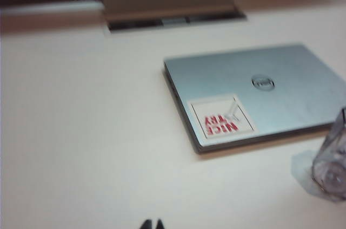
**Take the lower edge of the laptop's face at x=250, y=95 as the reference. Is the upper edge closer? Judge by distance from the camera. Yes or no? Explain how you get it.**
Normal (right, down, forward): (0.04, -0.71, -0.71)
Result: No

